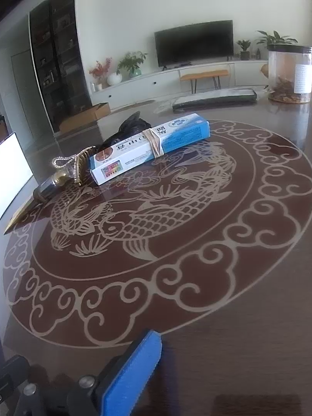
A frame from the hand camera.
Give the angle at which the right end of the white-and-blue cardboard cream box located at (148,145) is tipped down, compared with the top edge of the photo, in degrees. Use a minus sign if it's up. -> -24
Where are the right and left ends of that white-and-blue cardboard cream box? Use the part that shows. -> (208,122) and (91,174)
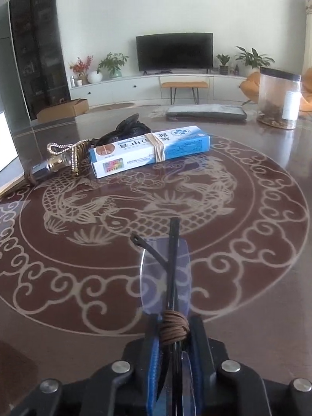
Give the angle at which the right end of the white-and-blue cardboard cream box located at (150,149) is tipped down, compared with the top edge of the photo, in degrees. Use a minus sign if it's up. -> -14
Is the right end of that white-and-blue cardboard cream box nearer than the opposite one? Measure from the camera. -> no
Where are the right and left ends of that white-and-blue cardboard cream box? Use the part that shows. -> (209,137) and (92,166)
